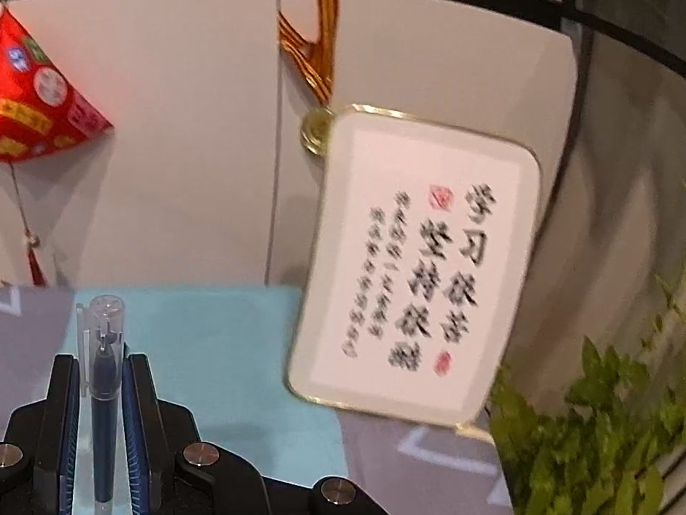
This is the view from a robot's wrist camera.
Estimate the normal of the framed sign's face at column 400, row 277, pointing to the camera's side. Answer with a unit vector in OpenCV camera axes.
[0.04, 0.18, -0.98]
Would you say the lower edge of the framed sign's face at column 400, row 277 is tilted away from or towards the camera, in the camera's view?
Away.
